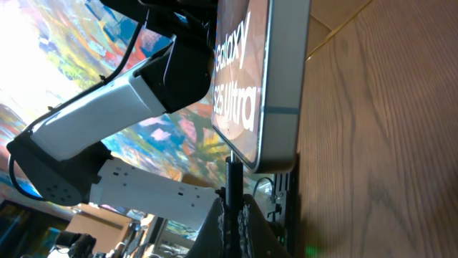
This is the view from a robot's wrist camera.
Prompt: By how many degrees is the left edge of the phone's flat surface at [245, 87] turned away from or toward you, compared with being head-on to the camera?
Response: 75 degrees away

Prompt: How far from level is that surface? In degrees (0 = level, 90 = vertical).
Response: 25 degrees

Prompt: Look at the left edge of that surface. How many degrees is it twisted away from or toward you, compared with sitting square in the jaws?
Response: 79 degrees away

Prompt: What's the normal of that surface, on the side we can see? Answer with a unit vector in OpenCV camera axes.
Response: [-0.98, -0.04, -0.20]

